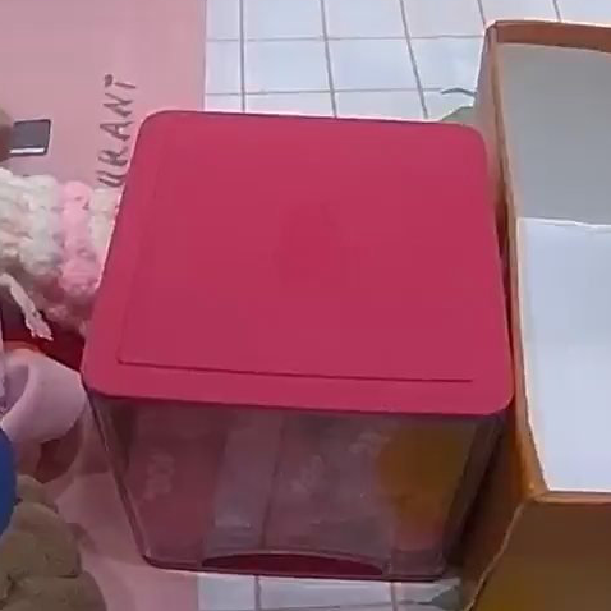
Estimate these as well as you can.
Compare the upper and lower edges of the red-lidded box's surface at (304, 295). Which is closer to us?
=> Lower
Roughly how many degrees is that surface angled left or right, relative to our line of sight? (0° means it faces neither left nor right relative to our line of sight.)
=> Right by 2°
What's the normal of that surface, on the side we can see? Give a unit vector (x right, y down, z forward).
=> x=0.02, y=-0.61, z=-0.79
